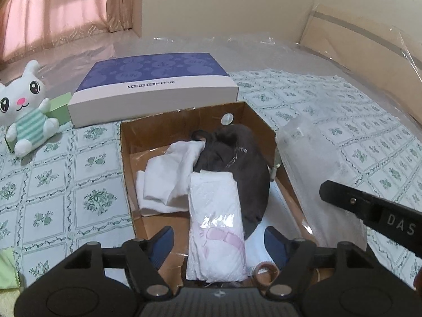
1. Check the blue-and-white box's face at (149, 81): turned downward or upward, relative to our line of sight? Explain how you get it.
Normal (right, down, forward): (0.09, -0.71, -0.70)
Result: upward
